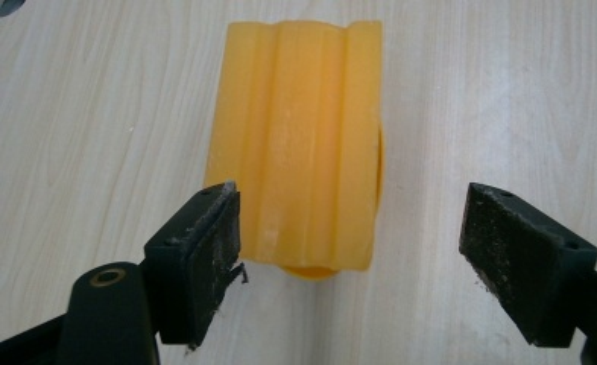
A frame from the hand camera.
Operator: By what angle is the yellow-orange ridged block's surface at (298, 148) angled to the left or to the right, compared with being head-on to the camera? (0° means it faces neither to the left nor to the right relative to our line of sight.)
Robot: to the left by 10 deg
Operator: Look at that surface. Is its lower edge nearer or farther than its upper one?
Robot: nearer
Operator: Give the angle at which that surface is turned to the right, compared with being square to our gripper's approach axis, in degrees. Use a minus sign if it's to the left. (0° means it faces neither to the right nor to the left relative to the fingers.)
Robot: -7
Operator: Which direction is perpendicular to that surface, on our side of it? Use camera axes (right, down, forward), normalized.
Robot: x=-0.17, y=-0.20, z=-0.96
